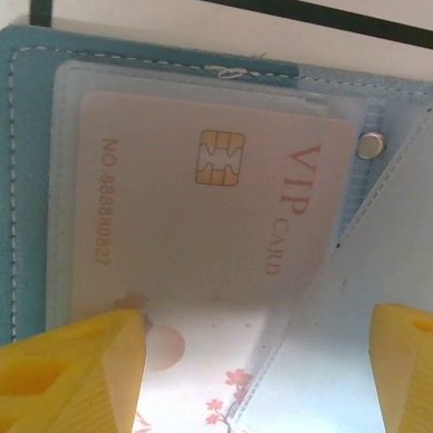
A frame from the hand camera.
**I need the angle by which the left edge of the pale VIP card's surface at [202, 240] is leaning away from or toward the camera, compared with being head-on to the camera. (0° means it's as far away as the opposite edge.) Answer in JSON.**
{"direction": "toward", "degrees": 7}

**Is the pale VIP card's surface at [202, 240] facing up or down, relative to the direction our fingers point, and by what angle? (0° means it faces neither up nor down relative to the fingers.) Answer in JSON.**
{"direction": "up", "degrees": 7}

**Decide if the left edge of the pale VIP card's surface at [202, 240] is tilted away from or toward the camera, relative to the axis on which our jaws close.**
toward

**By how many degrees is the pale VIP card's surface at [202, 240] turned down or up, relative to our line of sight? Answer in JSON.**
{"direction": "down", "degrees": 28}

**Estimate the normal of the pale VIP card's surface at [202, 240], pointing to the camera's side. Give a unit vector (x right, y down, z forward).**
[0.13, 0.42, -0.90]

